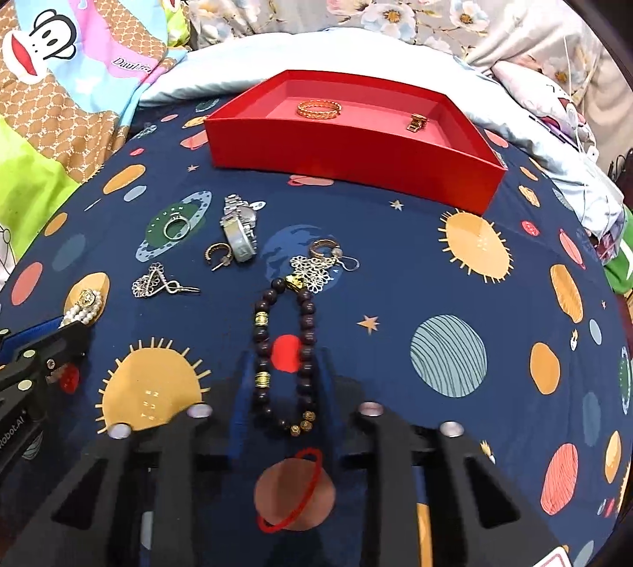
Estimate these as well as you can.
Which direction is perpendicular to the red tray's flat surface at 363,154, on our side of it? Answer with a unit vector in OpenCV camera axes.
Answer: (-0.22, 0.81, -0.54)
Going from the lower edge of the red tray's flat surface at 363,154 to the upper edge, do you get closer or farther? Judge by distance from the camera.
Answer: Closer.
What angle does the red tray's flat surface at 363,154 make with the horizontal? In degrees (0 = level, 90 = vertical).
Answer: 89°.
